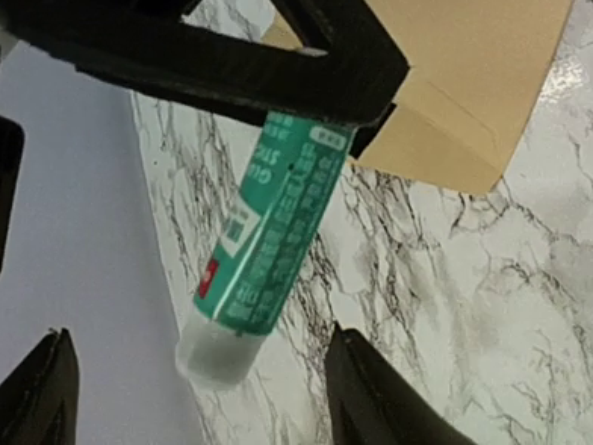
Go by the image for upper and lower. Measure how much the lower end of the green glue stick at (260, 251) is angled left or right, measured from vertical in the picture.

23° left

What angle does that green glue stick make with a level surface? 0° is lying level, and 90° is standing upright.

24°

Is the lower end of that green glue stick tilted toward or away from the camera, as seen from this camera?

away from the camera

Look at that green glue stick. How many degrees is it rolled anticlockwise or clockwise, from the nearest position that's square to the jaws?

25° clockwise

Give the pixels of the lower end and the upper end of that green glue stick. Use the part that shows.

(198, 385) and (315, 114)

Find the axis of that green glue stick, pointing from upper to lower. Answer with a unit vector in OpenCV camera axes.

x=-0.38, y=0.91, z=0.15

